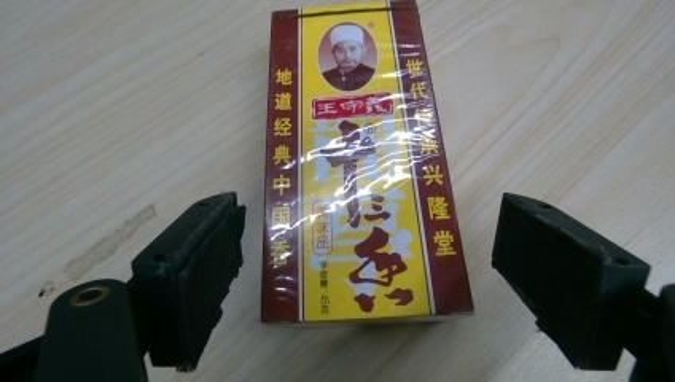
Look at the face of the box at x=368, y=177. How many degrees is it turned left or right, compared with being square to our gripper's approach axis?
5° left.

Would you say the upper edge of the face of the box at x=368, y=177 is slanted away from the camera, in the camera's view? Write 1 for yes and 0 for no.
1

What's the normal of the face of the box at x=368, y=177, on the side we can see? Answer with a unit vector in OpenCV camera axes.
(-0.06, -0.35, -0.93)

